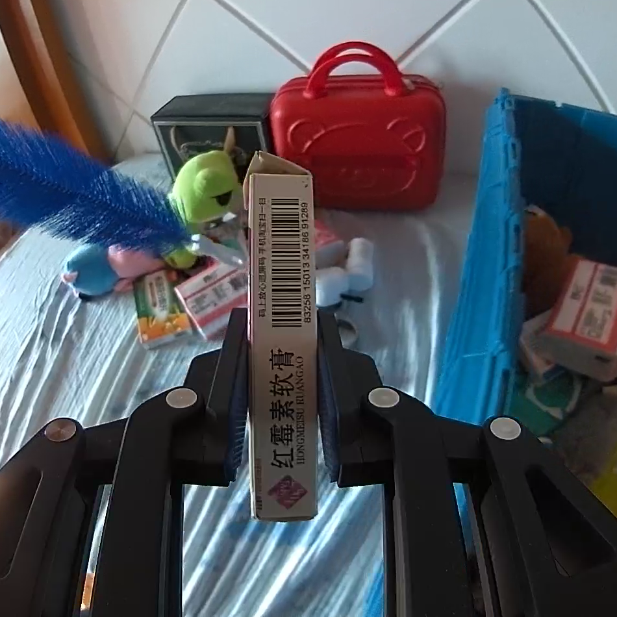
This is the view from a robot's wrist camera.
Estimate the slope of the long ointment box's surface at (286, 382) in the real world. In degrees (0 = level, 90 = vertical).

29°

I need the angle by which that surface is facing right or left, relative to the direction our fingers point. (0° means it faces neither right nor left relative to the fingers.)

0°

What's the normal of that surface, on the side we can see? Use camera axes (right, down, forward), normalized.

[0.05, -0.15, -0.99]

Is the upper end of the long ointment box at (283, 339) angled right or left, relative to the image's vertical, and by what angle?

1° left

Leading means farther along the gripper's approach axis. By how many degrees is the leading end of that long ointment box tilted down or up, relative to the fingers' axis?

54° up

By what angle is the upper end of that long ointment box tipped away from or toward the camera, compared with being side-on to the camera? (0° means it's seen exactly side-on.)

4° away

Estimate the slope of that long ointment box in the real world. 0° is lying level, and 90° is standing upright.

28°

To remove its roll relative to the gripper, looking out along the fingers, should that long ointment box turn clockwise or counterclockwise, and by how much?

turn it 1° clockwise

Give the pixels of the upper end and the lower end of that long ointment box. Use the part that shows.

(281, 154) and (287, 522)

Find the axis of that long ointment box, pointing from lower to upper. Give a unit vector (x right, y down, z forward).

[-0.03, -0.99, 0.13]

